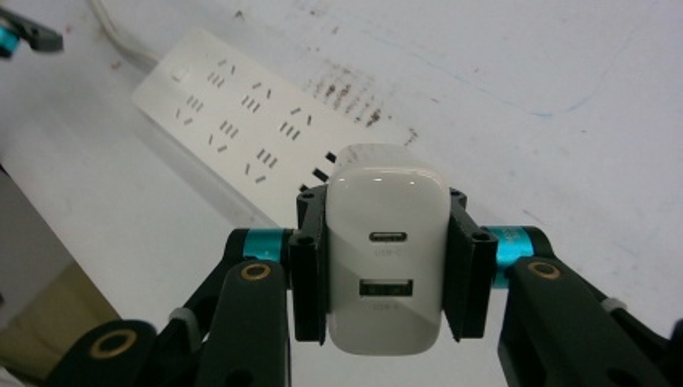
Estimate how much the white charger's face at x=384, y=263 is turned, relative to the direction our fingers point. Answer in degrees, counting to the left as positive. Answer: 1
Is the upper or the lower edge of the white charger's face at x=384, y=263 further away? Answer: The lower edge.
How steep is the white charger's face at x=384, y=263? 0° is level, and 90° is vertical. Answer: 33°.
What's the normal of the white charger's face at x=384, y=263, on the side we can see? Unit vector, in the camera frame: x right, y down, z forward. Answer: [-0.02, 0.24, -0.97]
